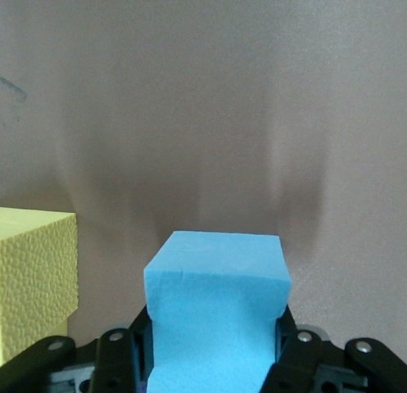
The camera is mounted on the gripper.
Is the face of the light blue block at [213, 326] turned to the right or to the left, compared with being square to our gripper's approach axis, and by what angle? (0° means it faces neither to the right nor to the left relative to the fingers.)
left by 1 degree
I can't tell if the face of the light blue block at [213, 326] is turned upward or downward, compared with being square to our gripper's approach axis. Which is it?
down
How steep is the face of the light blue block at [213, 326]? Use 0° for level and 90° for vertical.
5 degrees
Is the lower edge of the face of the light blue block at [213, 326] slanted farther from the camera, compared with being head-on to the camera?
yes
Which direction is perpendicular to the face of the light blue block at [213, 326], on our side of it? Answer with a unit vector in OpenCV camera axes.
(-0.12, 0.22, -0.97)
